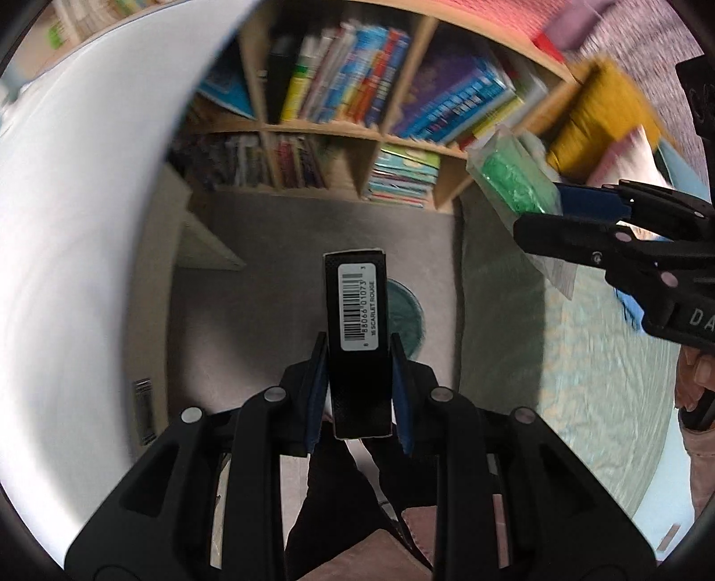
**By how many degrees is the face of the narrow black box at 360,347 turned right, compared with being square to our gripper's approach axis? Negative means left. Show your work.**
Normal (right, down, forward): x=0.03, y=0.10, z=-0.99
Fingers: x=-0.01, y=-0.30, z=0.95
Result: 1

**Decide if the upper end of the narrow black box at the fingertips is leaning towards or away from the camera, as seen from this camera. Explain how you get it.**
Ends: upper 354,250; lower 364,438
Axis, lower to upper (right, down, forward): x=-0.05, y=-0.99, z=-0.11
Result: Towards

